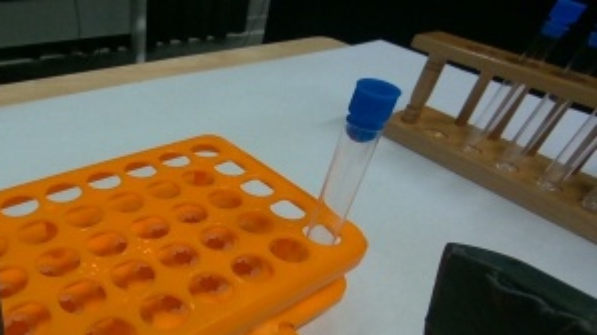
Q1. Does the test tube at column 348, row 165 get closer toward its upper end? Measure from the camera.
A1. Yes.

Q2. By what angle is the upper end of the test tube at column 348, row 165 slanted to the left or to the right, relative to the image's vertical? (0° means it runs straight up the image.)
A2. 22 degrees to the right.

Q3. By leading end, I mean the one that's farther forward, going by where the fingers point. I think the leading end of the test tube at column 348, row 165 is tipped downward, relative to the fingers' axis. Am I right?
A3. Yes.

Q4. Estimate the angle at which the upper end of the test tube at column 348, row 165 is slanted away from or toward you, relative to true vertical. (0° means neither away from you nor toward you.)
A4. 2 degrees toward me.

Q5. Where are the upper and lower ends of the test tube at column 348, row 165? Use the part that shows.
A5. column 382, row 80 and column 317, row 242

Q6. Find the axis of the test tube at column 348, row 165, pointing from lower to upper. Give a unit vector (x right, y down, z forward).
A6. (0.24, -0.82, -0.52)

